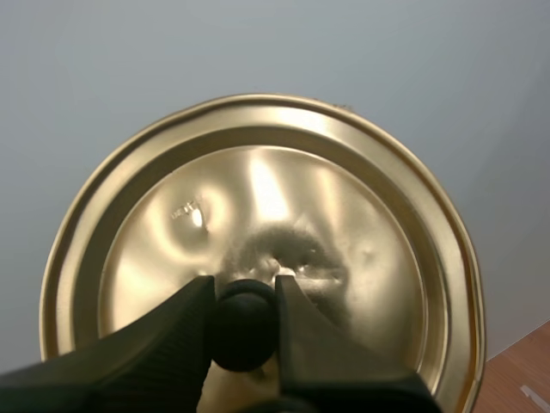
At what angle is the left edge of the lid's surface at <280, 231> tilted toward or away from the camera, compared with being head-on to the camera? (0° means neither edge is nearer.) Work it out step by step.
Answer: Normal (right, down, forward): x=-0.10, y=-0.05, z=-0.99
Result: away by 5 degrees
